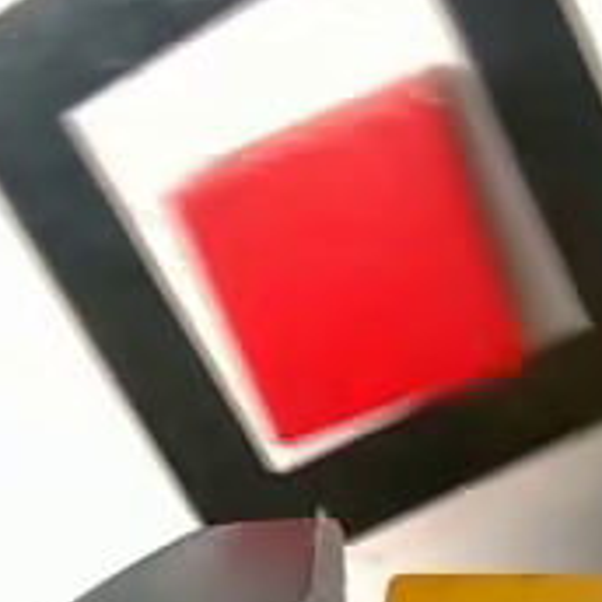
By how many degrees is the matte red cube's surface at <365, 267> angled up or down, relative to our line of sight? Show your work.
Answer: Normal (right, down, forward): [-0.12, 0.26, -0.96]
Result: Down by 14°.
